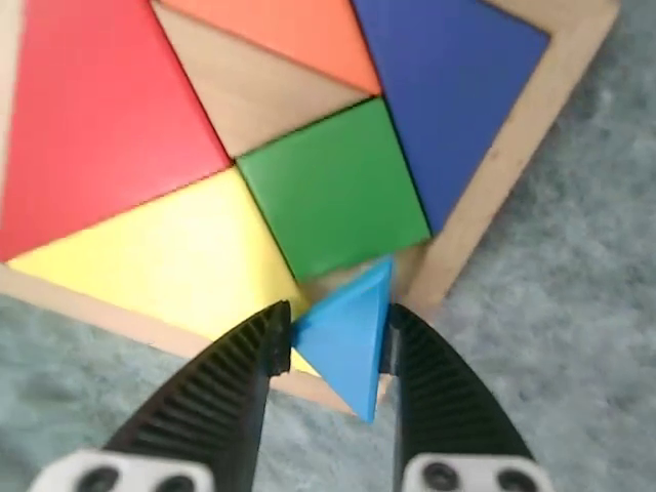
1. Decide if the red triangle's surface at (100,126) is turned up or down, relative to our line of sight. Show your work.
Normal (right, down, forward): [-0.07, 0.44, -0.90]
Result: Down.
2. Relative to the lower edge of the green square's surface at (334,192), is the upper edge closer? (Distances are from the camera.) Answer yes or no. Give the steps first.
Normal (right, down, forward): [-0.08, 0.43, -0.90]
Result: Yes.
